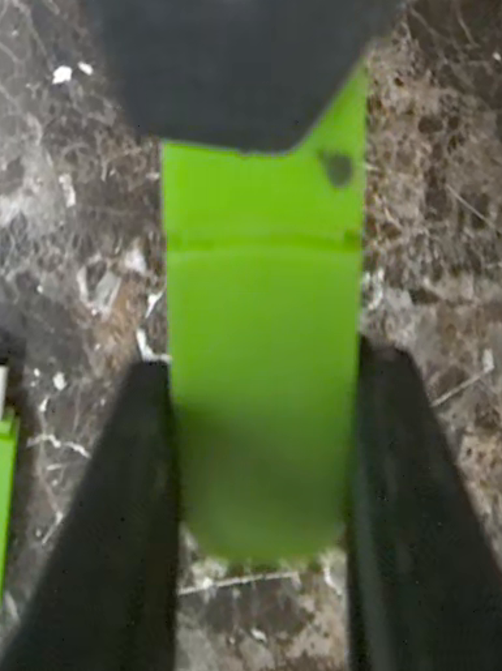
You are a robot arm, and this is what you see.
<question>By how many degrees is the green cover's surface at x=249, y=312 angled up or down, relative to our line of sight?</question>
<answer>39° down</answer>
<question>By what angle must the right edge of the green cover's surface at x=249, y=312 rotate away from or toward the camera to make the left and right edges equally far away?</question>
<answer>Turn it 2° toward the camera</answer>
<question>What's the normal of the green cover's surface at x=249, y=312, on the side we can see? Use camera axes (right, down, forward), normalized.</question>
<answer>[0.03, 0.64, -0.77]</answer>
